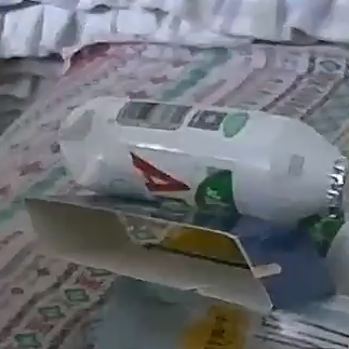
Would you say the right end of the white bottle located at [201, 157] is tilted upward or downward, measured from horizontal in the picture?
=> downward
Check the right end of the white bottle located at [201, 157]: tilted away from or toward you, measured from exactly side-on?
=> toward me
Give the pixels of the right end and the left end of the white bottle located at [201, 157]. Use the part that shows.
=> [344, 181] and [57, 140]
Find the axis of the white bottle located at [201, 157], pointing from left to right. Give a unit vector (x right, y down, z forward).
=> [0.86, 0.14, -0.50]
